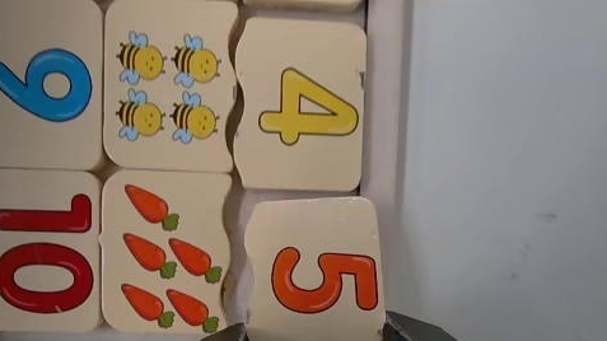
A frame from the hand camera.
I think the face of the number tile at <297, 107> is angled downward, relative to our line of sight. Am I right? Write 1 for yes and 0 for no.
0

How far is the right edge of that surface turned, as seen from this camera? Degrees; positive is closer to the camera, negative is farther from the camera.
-6

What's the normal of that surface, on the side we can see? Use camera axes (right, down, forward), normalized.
(0.12, -0.11, -0.99)

